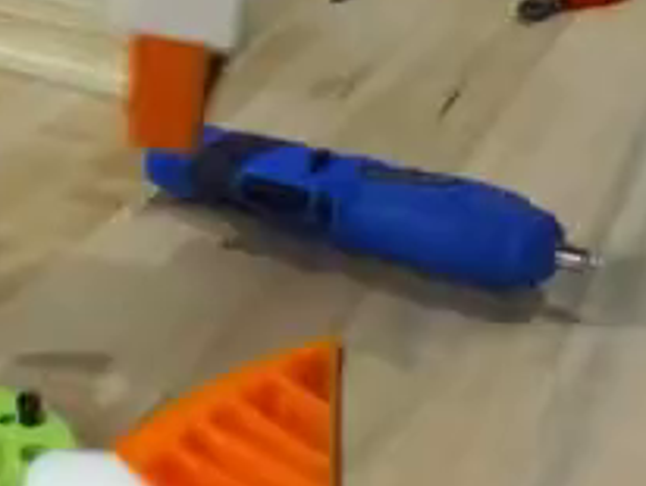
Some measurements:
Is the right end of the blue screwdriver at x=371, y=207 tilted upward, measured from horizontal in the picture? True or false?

False.

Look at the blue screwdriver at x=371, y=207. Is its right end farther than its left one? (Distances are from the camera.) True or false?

False.

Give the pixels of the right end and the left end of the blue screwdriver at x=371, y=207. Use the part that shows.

x=593, y=267 and x=150, y=147

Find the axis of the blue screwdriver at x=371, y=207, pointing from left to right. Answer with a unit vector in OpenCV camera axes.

(0.89, 0.26, -0.38)

